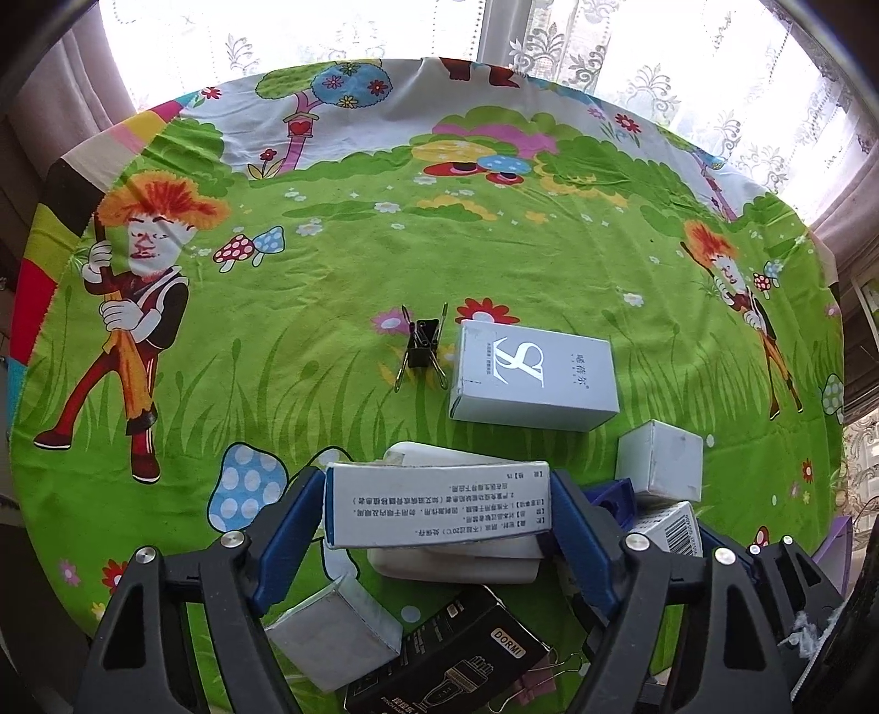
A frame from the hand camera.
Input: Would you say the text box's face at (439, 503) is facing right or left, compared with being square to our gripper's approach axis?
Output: Right.
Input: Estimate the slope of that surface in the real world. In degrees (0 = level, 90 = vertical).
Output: 12 degrees.
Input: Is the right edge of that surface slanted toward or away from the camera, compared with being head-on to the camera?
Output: Away.
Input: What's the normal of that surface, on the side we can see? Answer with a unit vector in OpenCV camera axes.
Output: [0.29, -0.38, -0.88]
